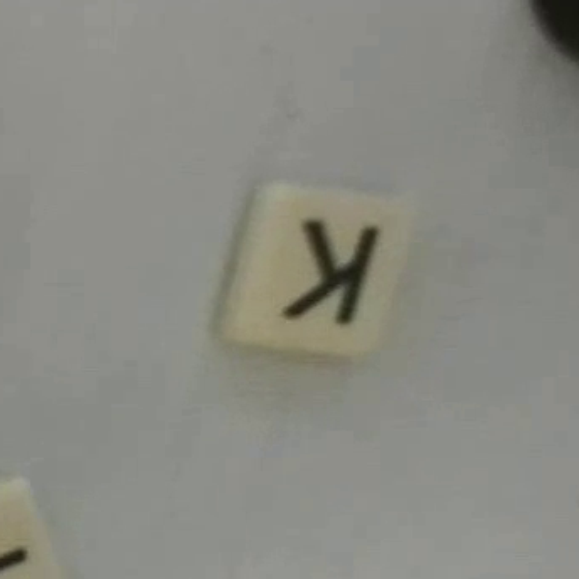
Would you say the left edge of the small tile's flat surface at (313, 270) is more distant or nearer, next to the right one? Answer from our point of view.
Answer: Nearer
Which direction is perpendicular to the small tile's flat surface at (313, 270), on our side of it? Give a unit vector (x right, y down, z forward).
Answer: (0.45, 0.10, -0.89)
